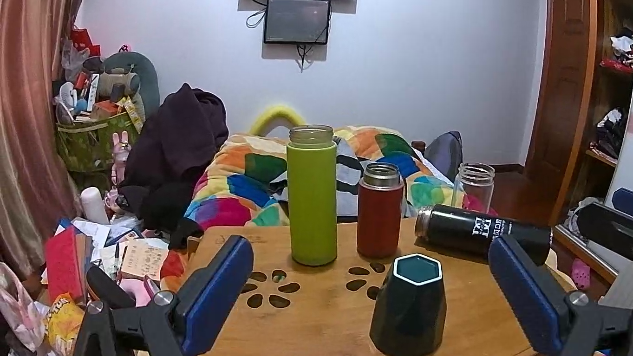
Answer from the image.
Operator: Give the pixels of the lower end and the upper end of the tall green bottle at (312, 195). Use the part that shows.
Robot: (315, 265) and (310, 125)
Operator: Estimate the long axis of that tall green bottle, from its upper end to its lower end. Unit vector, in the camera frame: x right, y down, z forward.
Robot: [0.02, 0.94, 0.33]
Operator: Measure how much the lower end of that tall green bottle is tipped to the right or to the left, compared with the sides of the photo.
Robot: right by 2°
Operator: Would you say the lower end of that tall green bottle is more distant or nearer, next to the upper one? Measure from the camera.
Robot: more distant
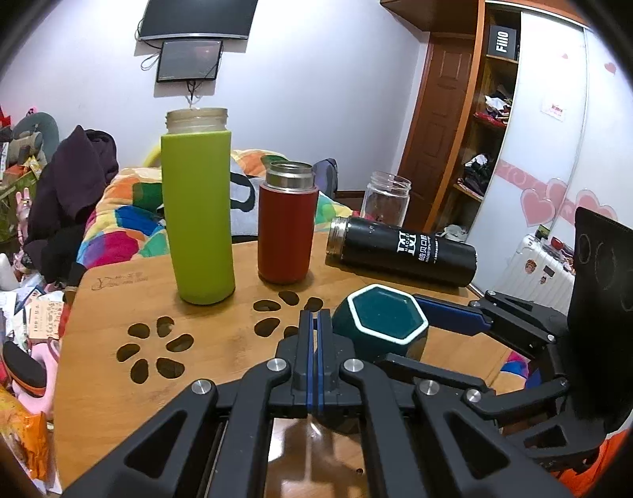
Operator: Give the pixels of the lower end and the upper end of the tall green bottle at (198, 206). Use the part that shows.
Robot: (210, 304) and (199, 108)
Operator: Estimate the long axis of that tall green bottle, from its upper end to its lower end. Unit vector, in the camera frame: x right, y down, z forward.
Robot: [-0.13, 0.87, 0.48]
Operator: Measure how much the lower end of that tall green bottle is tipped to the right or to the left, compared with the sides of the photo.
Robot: right by 3°
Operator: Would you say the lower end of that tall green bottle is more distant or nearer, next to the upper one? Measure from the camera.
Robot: more distant
